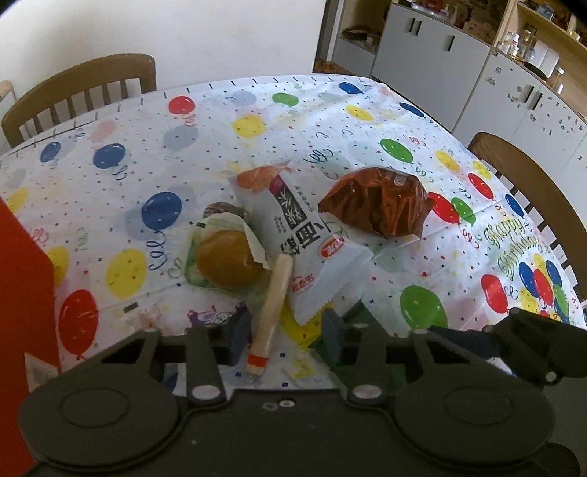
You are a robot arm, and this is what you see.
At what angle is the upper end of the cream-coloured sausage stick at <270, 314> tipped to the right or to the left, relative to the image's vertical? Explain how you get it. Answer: Ends: upper <287, 254>; lower <253, 374>
Result: To the right by 15°
